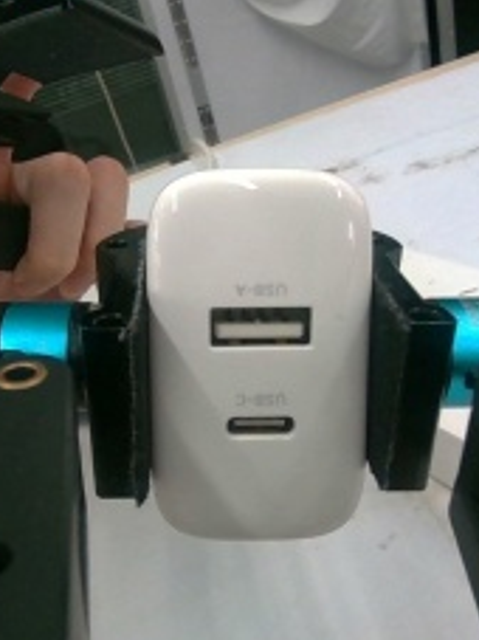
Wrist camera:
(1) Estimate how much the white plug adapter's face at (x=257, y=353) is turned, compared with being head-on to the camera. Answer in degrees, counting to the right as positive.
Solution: 3
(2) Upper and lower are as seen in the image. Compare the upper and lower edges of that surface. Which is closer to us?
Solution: Upper.
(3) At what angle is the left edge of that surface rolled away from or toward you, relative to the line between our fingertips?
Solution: 3 degrees away.
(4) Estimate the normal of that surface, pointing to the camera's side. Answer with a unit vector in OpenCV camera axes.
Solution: (0.03, 0.14, -0.99)
